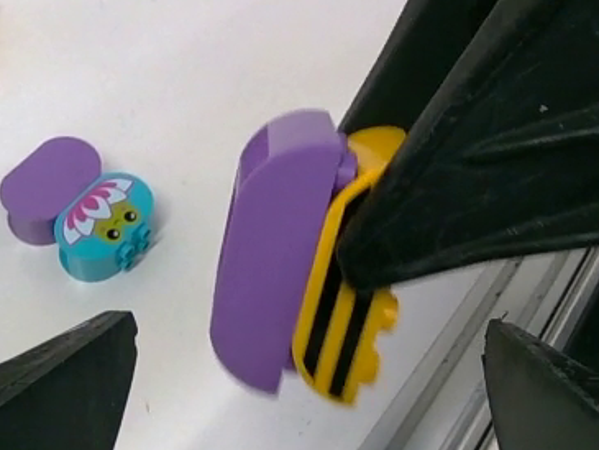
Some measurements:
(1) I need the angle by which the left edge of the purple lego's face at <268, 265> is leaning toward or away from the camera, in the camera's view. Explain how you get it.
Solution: Normal (right, down, forward): [0.00, 0.36, -0.93]
Result: 2° away
